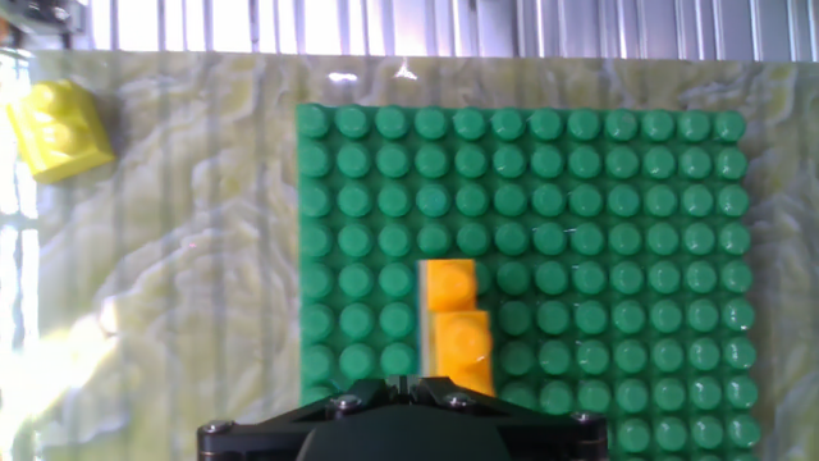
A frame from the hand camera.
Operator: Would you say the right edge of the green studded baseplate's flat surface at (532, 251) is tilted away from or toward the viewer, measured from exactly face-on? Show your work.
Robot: Normal (right, down, forward): [0.10, -0.04, -0.99]
Result: Away from the viewer
